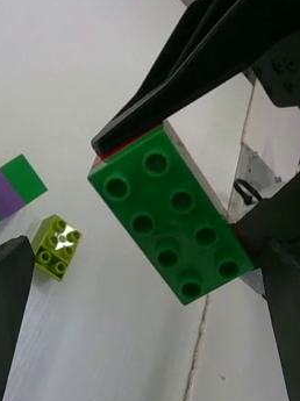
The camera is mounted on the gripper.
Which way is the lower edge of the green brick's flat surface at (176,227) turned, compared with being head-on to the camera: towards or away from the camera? away
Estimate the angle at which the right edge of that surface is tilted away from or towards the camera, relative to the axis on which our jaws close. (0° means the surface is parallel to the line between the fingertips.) away by 2°
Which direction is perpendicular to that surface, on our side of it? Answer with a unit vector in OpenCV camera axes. [0.01, 0.39, -0.92]
